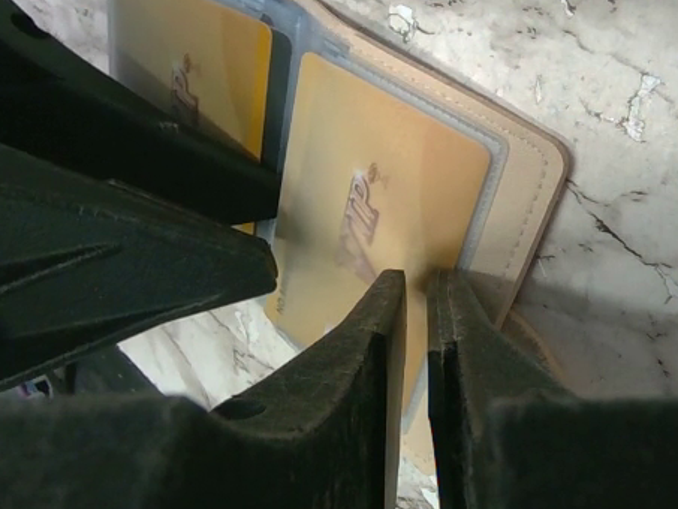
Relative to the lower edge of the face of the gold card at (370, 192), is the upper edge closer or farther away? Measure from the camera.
closer
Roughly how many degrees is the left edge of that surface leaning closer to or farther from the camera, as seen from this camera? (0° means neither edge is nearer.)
42 degrees farther
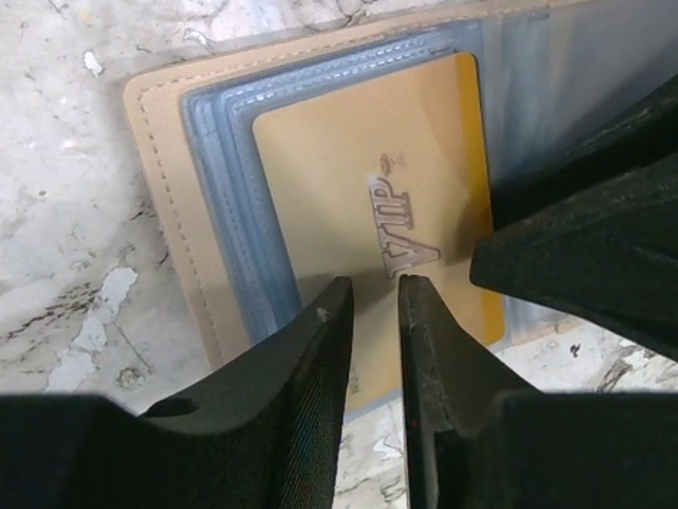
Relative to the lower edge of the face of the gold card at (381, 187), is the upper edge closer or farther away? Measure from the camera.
closer
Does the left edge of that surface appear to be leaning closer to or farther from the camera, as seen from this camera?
closer
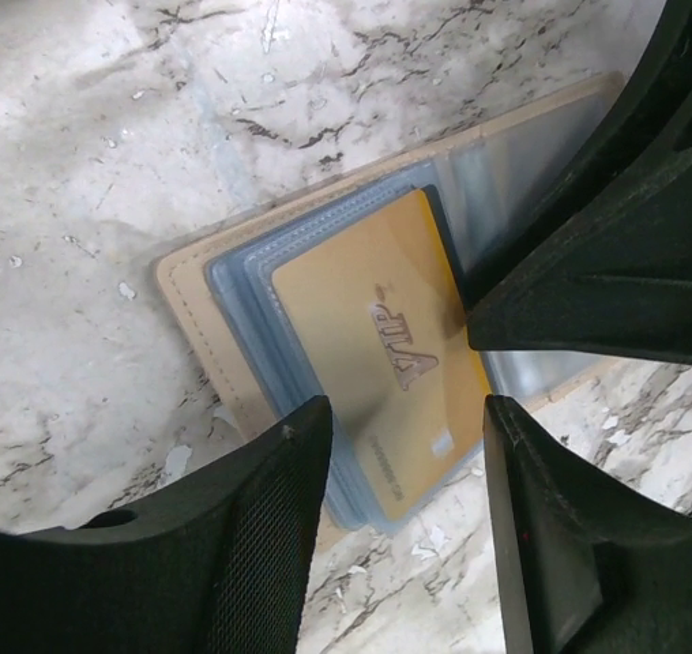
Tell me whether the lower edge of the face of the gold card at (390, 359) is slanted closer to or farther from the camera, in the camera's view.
farther
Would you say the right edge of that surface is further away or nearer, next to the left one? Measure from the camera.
further away
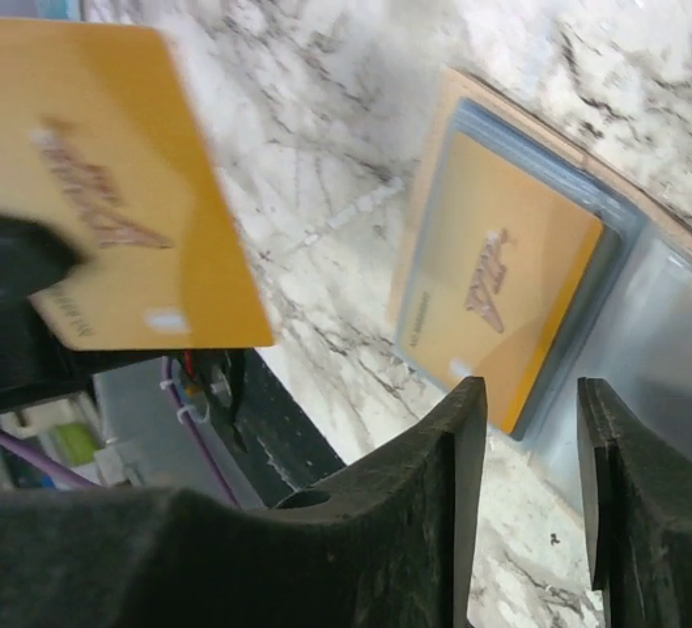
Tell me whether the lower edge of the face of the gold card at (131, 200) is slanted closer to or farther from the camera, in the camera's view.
farther
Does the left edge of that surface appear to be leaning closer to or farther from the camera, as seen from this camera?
farther
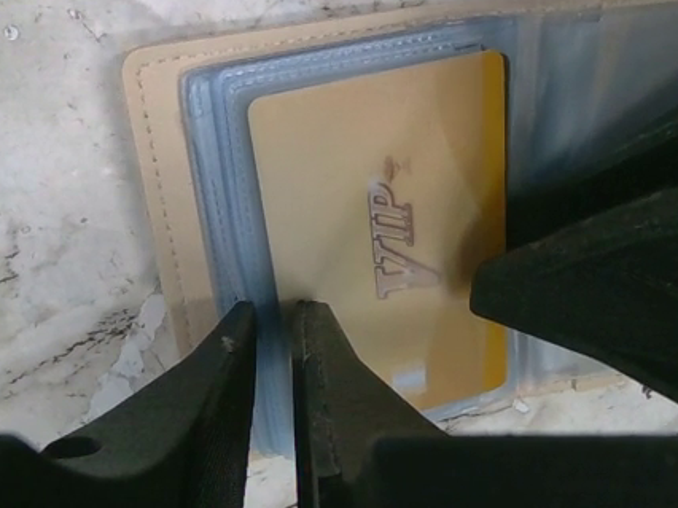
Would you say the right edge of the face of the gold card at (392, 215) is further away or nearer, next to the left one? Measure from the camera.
further away
